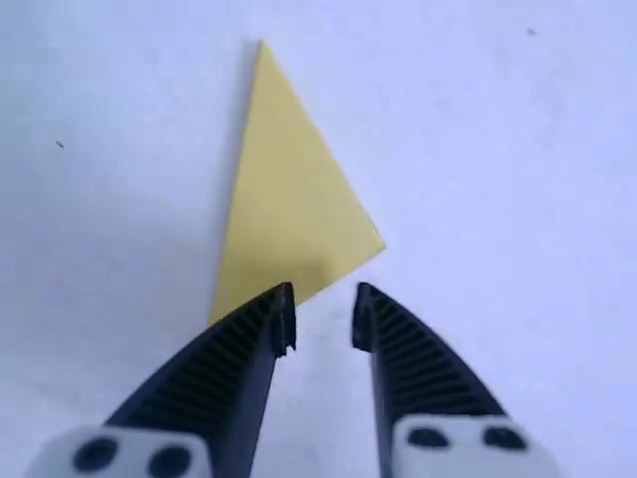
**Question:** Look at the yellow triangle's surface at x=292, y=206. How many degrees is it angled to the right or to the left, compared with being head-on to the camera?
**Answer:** right by 5°

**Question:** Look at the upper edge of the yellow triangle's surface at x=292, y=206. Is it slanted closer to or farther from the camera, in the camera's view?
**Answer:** closer

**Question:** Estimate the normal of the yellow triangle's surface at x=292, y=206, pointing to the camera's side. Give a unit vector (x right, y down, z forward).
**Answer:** x=0.15, y=0.29, z=-0.95

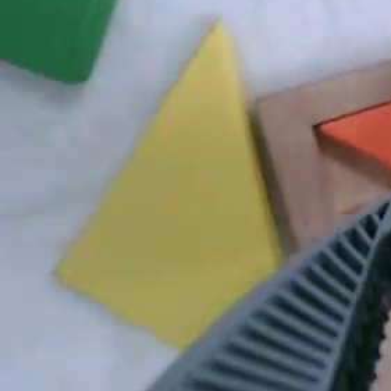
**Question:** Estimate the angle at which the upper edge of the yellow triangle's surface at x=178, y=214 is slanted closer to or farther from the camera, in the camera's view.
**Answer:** closer by 20°

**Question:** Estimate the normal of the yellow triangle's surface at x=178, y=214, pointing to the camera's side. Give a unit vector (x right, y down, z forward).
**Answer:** x=-0.28, y=0.30, z=-0.91

